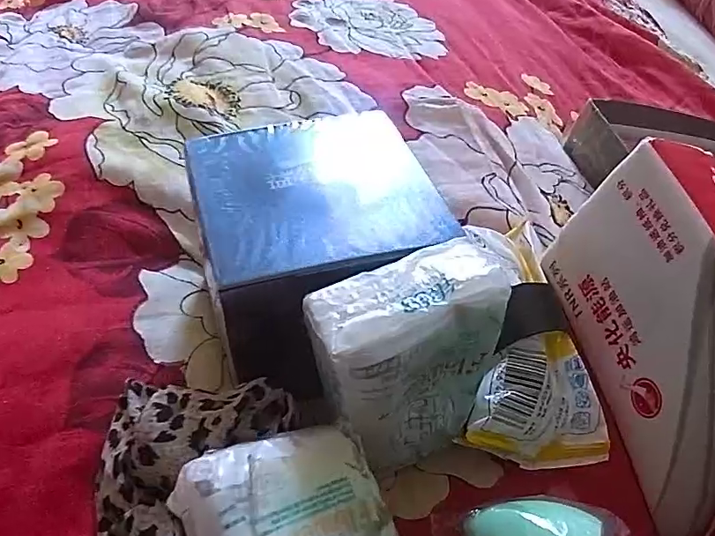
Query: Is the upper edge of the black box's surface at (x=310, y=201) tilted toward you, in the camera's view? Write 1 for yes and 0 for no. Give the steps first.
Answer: Normal (right, down, forward): [0.09, -0.66, -0.75]
Result: 0
